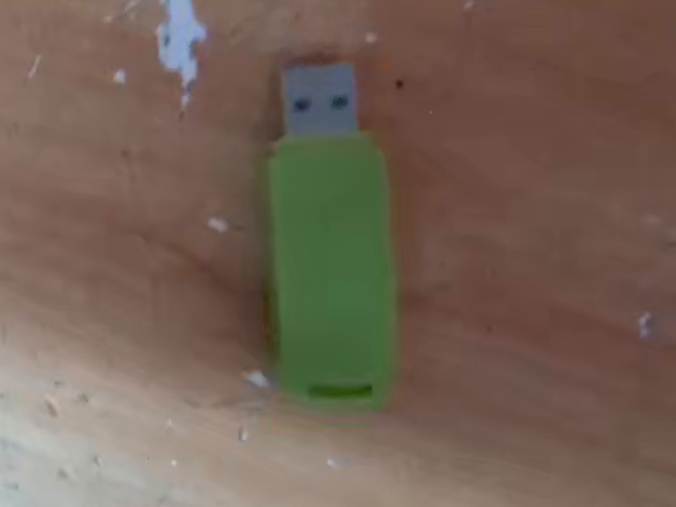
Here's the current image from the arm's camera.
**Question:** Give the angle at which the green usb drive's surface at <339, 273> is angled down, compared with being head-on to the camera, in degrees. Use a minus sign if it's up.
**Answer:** 4

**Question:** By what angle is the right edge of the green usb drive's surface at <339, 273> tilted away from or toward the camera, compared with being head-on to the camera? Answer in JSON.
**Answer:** {"direction": "away", "degrees": 16}

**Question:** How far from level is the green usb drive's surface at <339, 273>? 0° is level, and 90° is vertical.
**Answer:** 1 degree

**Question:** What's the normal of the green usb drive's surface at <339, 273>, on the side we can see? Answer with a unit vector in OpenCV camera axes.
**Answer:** (0.28, 0.04, -0.96)

